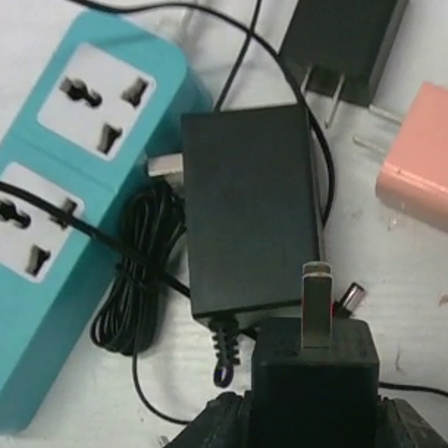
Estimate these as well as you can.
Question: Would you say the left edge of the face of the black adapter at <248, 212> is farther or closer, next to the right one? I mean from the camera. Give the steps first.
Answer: Normal (right, down, forward): (-0.22, -0.32, -0.92)
Result: Farther

